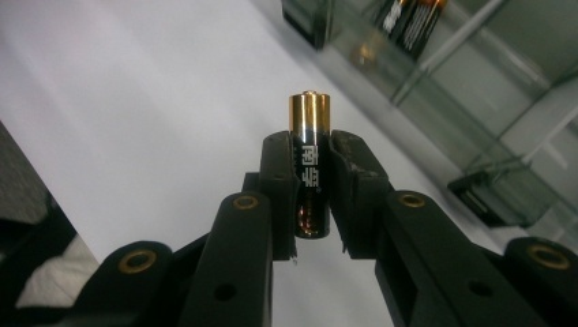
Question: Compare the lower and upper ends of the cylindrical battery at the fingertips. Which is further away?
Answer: Lower

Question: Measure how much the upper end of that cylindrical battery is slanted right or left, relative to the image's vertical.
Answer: 2° left

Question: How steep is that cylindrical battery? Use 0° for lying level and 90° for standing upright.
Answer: 16°

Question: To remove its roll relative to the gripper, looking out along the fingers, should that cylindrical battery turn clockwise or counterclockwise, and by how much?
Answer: Turn it 3° clockwise

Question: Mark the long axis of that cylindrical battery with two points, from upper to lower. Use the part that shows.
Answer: x=308, y=91 and x=314, y=237

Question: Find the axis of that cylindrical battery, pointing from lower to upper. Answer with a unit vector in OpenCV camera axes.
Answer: (-0.05, -0.99, -0.12)

